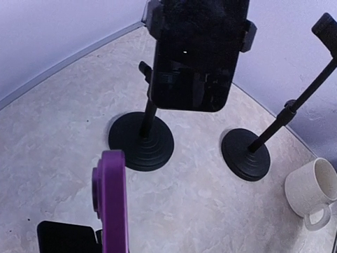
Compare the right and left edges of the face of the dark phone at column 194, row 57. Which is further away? Right
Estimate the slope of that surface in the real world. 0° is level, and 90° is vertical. 67°
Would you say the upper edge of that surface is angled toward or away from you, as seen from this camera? Toward
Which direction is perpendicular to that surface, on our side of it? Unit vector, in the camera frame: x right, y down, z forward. (0.24, 0.51, -0.83)
